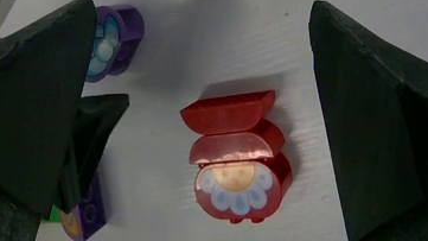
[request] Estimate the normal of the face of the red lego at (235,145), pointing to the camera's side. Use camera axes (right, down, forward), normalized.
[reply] x=-0.37, y=0.26, z=-0.89
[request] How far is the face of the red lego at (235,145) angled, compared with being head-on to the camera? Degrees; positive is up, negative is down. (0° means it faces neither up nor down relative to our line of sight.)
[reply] -19
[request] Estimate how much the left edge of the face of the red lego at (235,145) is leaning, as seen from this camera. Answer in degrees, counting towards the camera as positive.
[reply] -20
